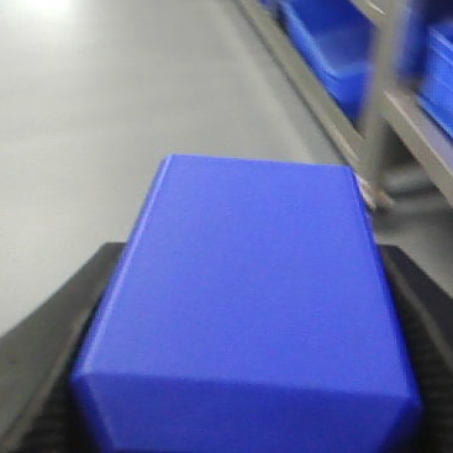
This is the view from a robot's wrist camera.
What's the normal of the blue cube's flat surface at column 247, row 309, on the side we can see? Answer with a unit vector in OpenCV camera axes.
x=0.03, y=-0.82, z=-0.58
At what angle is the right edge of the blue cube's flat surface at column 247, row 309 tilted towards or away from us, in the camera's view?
Away by 4°.
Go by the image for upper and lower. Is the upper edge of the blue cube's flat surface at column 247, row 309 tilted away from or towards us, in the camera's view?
Away.
